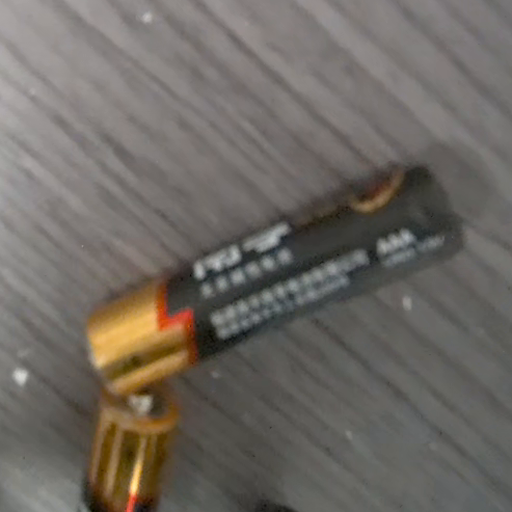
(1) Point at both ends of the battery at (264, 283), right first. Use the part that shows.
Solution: (449, 198) and (93, 362)
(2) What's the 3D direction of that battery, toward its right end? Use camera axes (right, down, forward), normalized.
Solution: [0.91, -0.42, 0.00]
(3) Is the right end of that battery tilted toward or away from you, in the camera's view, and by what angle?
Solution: 0 deg
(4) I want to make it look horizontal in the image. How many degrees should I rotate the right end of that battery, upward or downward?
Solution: turn it 25 deg downward
